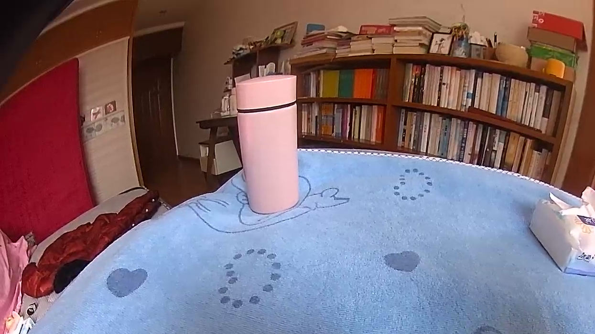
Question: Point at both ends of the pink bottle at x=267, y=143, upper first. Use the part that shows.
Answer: x=264, y=76 and x=274, y=212

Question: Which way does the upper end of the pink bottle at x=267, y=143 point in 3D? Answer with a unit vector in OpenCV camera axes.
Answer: x=-0.06, y=-0.92, z=-0.39

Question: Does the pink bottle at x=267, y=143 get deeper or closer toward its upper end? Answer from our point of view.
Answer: Closer.

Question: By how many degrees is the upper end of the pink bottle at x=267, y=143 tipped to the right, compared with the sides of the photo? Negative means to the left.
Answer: -4

